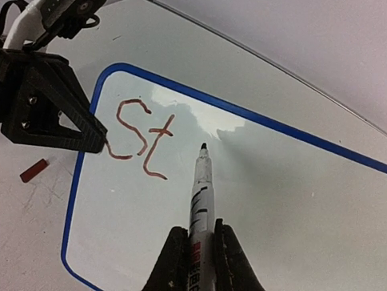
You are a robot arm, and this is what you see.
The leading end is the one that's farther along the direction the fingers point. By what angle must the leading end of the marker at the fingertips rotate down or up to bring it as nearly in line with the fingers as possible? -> turn it 5 degrees up
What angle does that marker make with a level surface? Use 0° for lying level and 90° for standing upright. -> 20 degrees
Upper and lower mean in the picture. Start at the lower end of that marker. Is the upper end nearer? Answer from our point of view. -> no
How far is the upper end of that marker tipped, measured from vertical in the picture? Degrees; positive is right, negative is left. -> 2
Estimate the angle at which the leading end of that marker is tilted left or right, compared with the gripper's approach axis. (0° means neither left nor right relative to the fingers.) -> 2 degrees right
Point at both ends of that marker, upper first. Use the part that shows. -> 204,143 and 200,290
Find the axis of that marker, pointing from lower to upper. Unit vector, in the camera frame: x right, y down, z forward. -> x=0.05, y=-0.51, z=0.86
